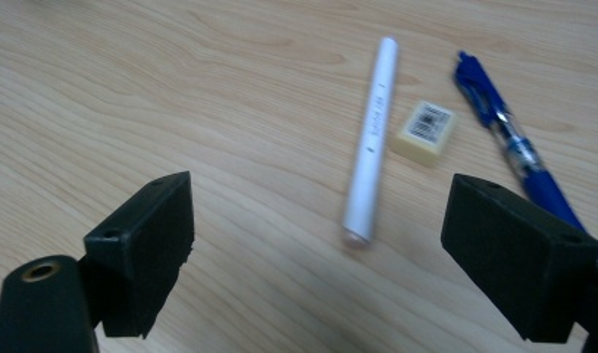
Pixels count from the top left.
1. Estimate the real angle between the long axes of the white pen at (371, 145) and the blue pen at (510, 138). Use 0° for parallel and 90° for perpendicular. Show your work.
Ends: lower (355, 245); upper (388, 37)
Axis, upper to lower (right, down, forward): x=-0.24, y=0.82, z=-0.52
Other ends: upper (456, 55); lower (572, 233)
Other axis, lower to upper: x=-0.11, y=-0.82, z=0.56
Result: 21 degrees
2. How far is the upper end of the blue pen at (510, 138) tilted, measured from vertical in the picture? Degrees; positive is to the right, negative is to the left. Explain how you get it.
Ends: upper (456, 55); lower (572, 233)
Result: -33
